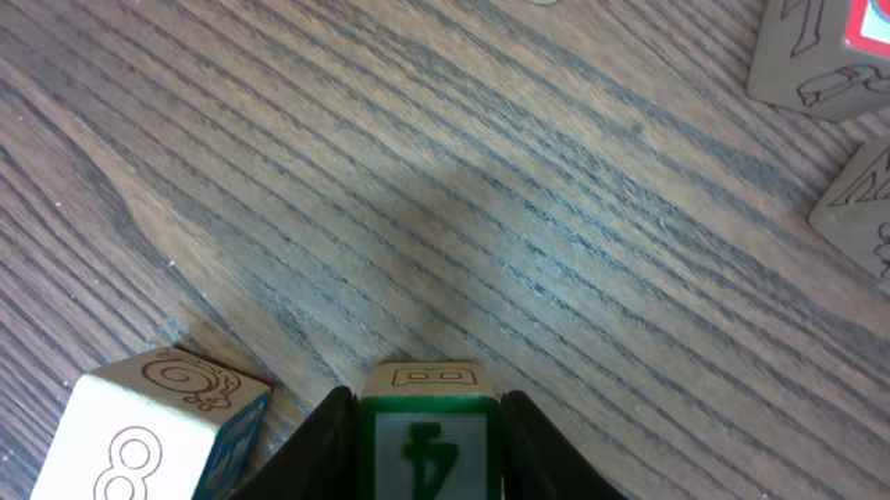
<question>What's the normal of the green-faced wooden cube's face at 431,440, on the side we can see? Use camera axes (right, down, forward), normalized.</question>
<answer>[0.03, -0.11, -0.99]</answer>
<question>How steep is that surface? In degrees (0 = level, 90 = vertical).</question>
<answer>4°</answer>
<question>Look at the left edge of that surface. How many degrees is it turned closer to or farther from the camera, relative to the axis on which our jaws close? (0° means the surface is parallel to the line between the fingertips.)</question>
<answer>closer by 1°</answer>
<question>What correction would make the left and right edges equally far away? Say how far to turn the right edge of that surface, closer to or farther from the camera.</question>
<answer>0°</answer>
